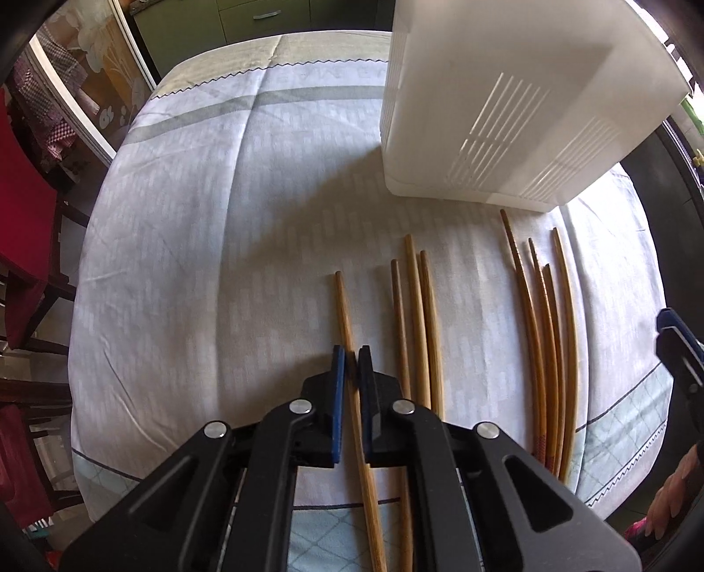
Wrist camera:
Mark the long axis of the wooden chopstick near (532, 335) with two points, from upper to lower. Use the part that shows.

(500, 209) and (538, 464)

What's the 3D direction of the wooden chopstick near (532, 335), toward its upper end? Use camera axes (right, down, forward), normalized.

(-0.12, -0.96, 0.25)

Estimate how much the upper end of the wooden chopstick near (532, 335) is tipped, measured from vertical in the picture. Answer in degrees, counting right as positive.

-9

